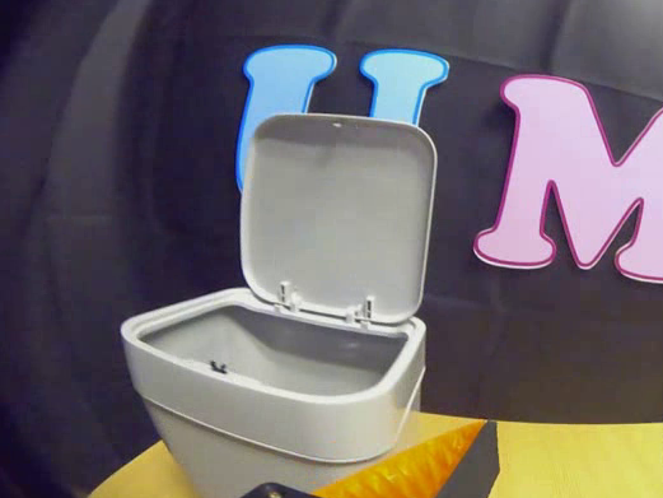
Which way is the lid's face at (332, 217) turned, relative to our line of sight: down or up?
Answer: down
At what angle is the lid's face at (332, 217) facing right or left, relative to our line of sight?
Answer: left by 21 degrees
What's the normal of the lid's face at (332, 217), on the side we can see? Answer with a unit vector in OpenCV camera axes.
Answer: x=-0.36, y=0.22, z=-0.91
